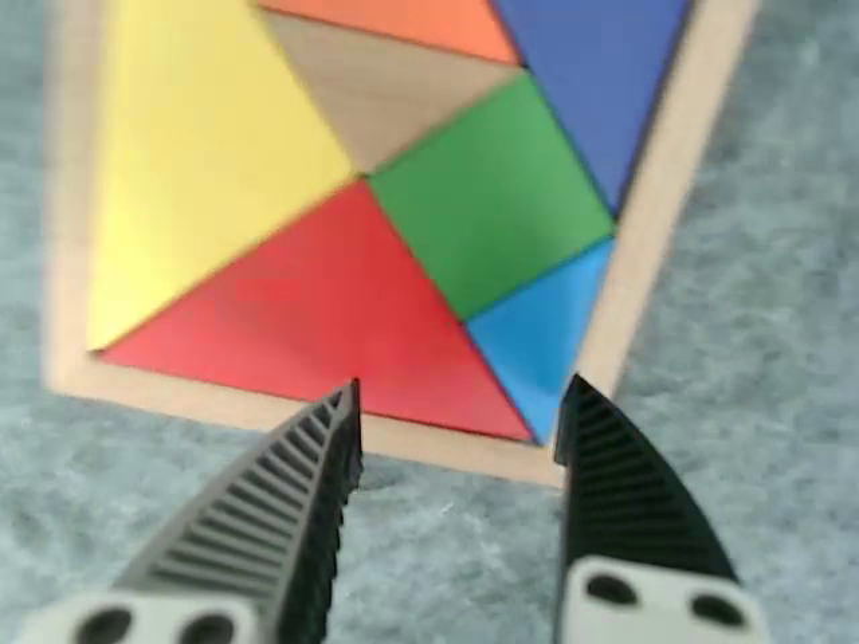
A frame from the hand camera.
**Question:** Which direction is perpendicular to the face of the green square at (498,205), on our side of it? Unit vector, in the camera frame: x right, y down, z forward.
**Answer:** x=-0.04, y=0.33, z=-0.94

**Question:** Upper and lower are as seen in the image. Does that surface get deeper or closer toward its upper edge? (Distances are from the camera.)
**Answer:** Closer.

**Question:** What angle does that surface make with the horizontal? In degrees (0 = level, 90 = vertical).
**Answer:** 1 deg.

